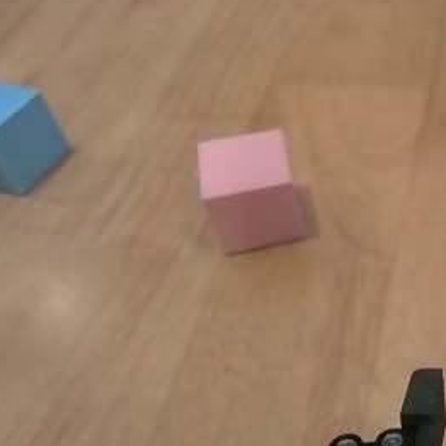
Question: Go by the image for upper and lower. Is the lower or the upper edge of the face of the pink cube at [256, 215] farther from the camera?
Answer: The lower edge

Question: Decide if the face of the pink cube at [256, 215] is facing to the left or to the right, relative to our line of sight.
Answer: To the right

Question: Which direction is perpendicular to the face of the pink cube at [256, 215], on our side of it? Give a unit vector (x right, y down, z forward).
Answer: [0.08, 0.70, -0.71]

